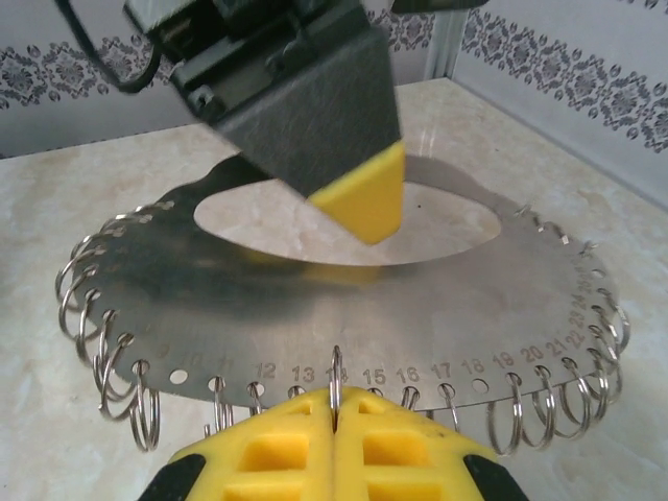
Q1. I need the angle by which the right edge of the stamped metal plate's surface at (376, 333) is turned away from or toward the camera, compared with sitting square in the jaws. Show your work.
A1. Normal (right, down, forward): x=0.09, y=-0.73, z=-0.68
Line between the fingertips: x=1.00, y=0.00, z=0.00
Result: Away by 5°.

